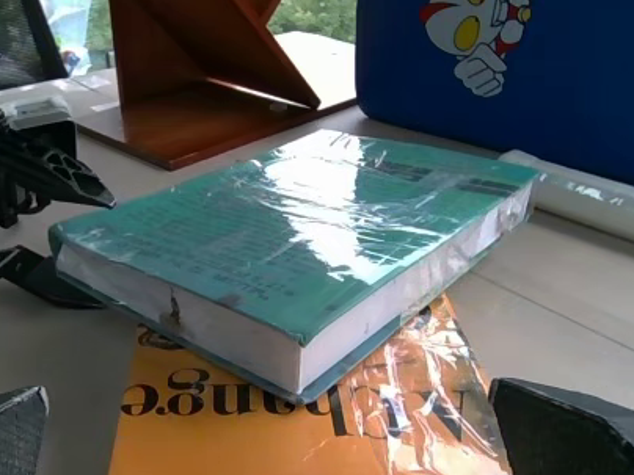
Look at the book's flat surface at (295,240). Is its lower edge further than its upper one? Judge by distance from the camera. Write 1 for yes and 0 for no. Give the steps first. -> Normal (right, down, forward): [0.04, -0.92, -0.39]
Result: 0
